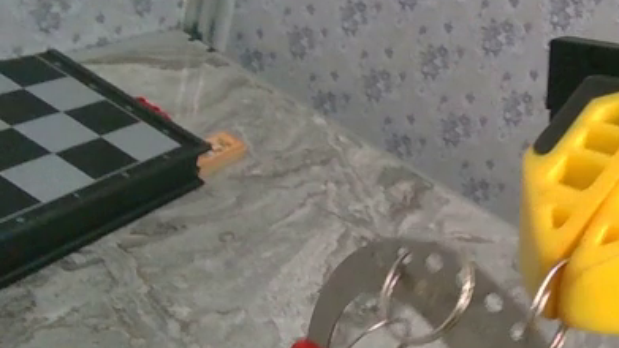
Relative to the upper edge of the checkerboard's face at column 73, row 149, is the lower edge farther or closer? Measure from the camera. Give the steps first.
Normal (right, down, forward): x=0.24, y=-0.78, z=-0.58
Result: closer

